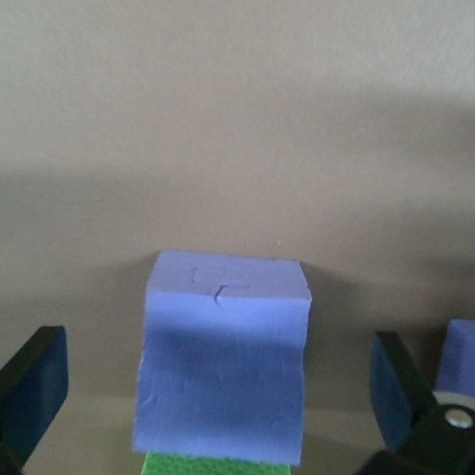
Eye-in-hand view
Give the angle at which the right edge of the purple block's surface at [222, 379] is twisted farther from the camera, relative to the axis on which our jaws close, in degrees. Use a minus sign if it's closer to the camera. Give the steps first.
Normal (right, down, forward): x=-0.01, y=0.12, z=-0.99
Line between the fingertips: x=1.00, y=-0.02, z=-0.03
Result: 1
